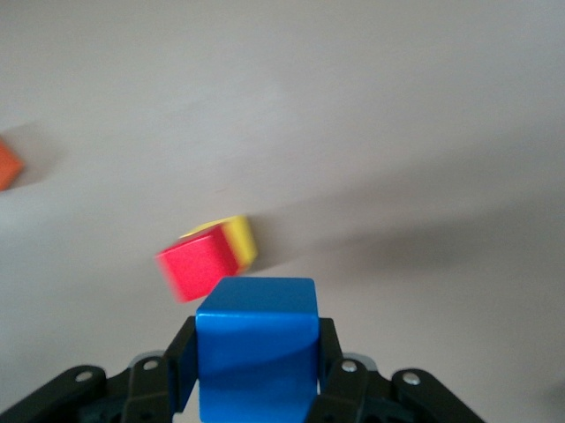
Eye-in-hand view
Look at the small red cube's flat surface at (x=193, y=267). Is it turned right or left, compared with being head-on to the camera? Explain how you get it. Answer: Normal (right, down, forward): [-0.16, 0.20, -0.97]
Result: left
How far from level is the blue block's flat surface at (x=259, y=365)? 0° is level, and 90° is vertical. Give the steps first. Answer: Normal (right, down, forward): [-0.06, 0.04, -1.00]
Up: [-0.14, 0.20, -0.97]
Result: 11 degrees
